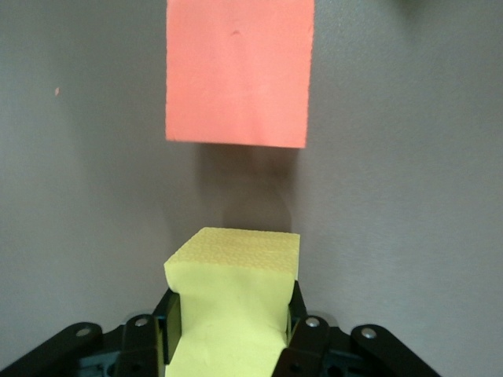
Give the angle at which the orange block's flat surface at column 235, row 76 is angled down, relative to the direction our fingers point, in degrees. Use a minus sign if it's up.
4
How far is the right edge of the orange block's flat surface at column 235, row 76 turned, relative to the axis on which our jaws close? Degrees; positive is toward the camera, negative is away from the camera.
6
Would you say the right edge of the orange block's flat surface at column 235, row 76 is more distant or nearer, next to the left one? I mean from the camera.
nearer
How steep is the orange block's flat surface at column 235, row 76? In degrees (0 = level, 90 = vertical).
1 degree
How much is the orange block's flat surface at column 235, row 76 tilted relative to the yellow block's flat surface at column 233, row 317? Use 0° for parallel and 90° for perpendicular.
3 degrees
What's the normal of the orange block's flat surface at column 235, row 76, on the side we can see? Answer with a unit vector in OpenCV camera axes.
x=-0.11, y=0.14, z=-0.98
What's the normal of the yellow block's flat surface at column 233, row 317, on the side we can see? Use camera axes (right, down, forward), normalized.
x=-0.16, y=0.18, z=-0.97
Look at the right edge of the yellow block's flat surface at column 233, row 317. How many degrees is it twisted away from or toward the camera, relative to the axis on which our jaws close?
9 degrees toward
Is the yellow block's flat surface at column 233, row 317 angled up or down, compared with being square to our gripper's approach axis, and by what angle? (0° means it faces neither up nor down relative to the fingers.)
6 degrees down
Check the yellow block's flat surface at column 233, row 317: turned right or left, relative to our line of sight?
left
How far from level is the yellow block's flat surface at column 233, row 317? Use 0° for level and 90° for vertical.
3 degrees
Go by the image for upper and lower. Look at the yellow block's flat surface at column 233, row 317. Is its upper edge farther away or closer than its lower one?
closer
